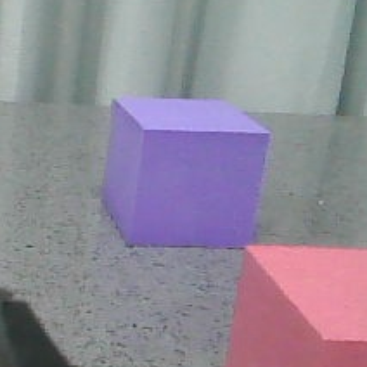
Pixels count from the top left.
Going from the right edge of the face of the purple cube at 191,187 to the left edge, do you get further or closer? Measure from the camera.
closer
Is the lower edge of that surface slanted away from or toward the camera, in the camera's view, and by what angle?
22° away from the camera
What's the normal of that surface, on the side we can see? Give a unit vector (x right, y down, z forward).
x=0.29, y=0.36, z=-0.89
